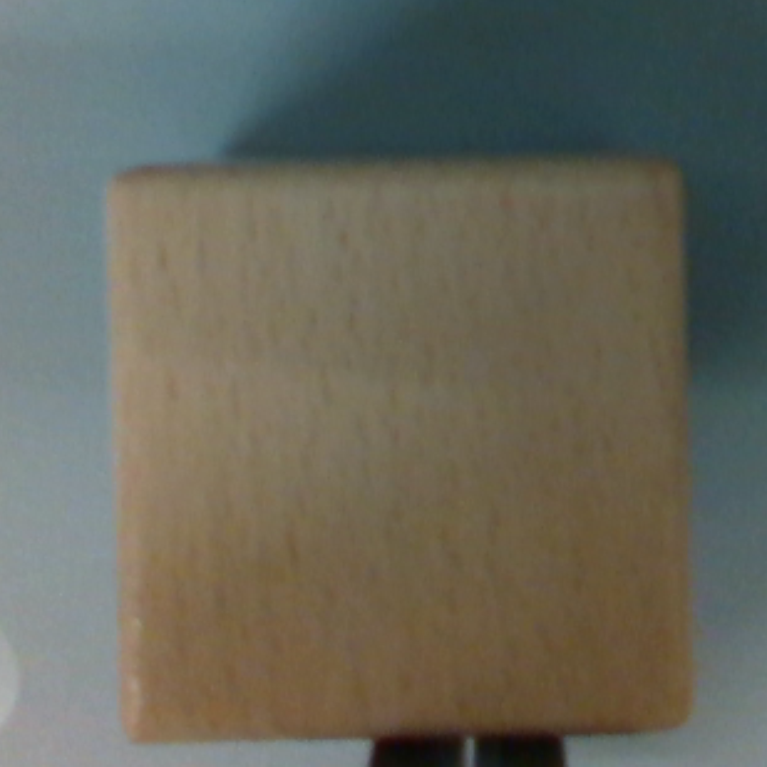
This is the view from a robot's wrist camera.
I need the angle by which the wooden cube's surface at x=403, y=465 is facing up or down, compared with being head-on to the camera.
down by 11 degrees
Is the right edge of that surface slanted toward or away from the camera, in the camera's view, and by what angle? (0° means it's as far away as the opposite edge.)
toward by 2 degrees
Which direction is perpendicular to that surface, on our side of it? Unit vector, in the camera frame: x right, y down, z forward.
[-0.05, 0.14, -0.99]
